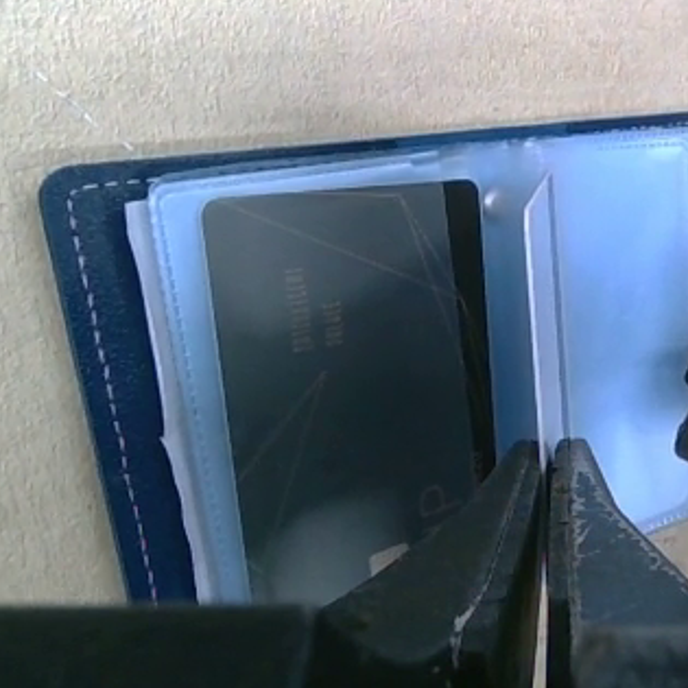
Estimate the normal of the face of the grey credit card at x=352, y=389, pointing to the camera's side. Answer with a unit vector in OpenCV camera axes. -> [0.41, 0.15, -0.90]
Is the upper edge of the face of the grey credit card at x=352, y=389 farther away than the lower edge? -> no
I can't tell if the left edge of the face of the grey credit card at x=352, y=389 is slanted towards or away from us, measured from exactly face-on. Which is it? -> towards
